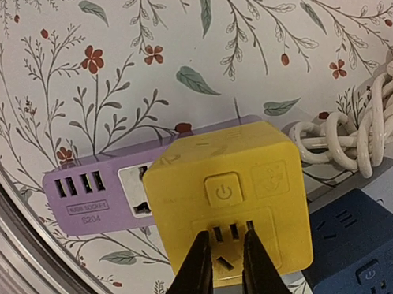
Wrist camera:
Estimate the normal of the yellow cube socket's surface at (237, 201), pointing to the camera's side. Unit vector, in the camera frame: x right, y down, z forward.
[-0.10, 0.20, -0.97]

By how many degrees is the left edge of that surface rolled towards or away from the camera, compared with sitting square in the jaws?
0°

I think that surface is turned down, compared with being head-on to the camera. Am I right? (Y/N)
Y

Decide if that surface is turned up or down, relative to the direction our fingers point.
up

